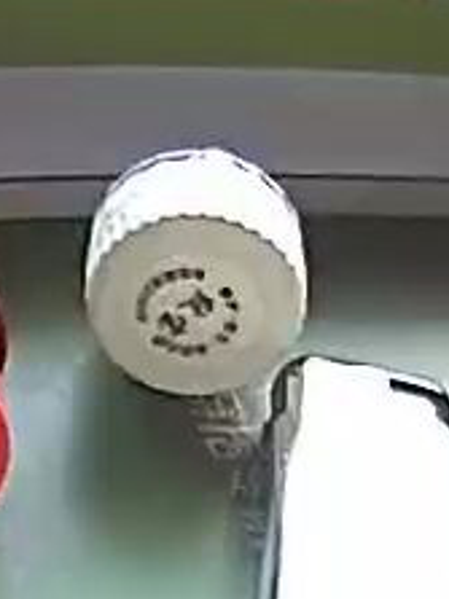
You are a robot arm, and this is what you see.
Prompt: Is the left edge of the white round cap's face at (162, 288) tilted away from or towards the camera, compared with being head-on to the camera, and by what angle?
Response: 1 degree towards.

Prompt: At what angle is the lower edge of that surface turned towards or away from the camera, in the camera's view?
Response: 27 degrees away.

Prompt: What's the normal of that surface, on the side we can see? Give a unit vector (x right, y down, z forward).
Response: x=0.05, y=0.45, z=-0.89

